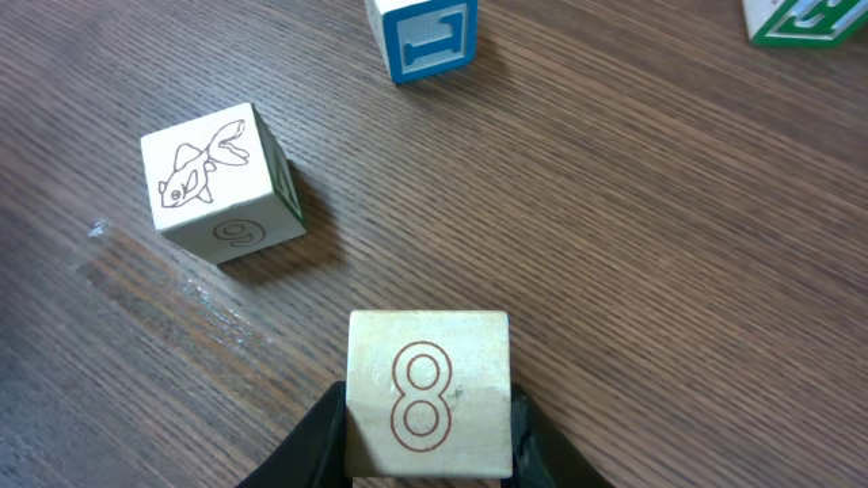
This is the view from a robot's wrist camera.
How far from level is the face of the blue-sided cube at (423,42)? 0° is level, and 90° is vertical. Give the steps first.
Normal (right, down, forward): (0.31, 0.89, -0.33)
Up: (-0.03, -0.32, -0.95)
Result: 89 deg
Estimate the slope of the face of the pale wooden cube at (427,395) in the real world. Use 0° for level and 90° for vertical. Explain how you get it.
Normal (right, down, forward): (-0.01, -0.25, -0.97)
Up: (-0.03, -0.32, -0.95)
Result: 4 deg
